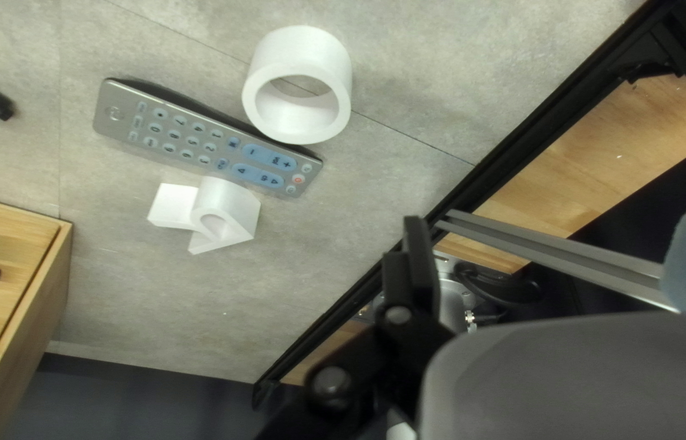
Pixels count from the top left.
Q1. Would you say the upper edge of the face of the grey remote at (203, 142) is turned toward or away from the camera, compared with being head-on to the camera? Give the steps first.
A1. Normal (right, down, forward): (0.04, 0.78, -0.63)
Result: Toward the camera.

